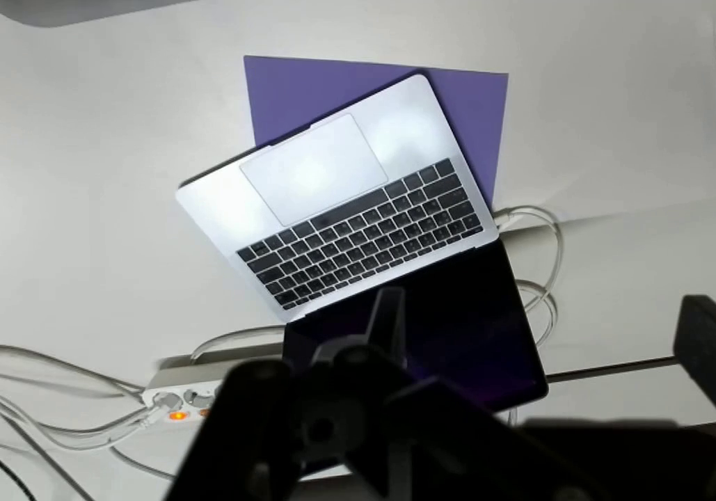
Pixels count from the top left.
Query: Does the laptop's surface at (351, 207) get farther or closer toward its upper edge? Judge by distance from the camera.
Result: Closer.
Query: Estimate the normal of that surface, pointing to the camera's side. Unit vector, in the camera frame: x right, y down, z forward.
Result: [-0.10, 0.53, -0.84]
